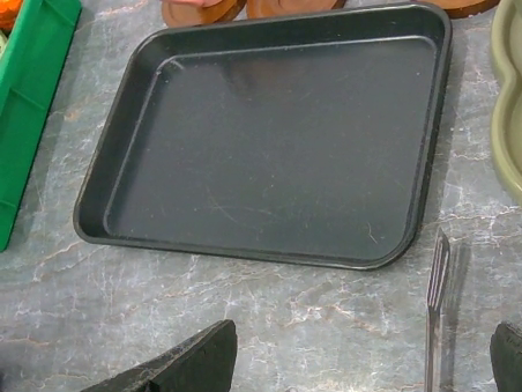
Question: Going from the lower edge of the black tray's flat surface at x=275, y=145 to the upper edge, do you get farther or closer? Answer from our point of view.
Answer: farther

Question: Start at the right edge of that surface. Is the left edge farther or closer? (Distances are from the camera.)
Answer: farther

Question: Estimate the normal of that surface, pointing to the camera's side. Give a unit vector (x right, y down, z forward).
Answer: (-0.49, -0.44, -0.75)

